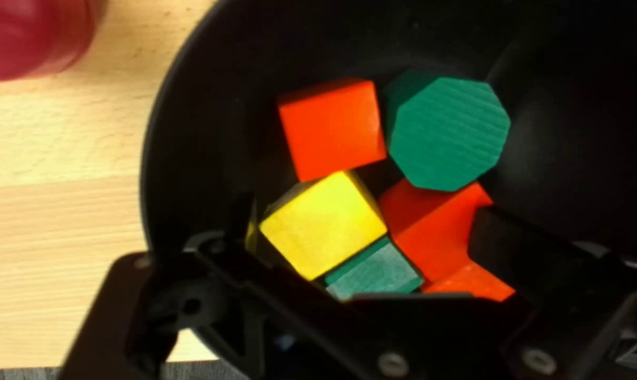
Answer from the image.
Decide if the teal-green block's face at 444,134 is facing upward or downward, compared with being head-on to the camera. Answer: down
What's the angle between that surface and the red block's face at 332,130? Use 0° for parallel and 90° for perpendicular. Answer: 8 degrees
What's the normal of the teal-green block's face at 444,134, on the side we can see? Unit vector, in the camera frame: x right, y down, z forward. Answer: x=-0.02, y=0.45, z=-0.89
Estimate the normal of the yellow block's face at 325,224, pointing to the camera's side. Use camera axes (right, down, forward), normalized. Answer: x=0.07, y=0.33, z=-0.94
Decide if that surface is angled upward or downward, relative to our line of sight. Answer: down
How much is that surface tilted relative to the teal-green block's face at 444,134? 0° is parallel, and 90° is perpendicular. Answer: 9 degrees
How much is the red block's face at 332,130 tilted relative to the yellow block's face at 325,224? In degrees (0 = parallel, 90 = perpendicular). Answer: 4 degrees
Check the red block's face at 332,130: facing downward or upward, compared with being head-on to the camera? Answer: down
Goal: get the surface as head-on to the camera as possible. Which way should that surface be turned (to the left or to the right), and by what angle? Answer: turn it 8 degrees left
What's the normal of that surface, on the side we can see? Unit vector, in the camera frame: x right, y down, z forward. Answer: x=0.11, y=0.39, z=-0.92
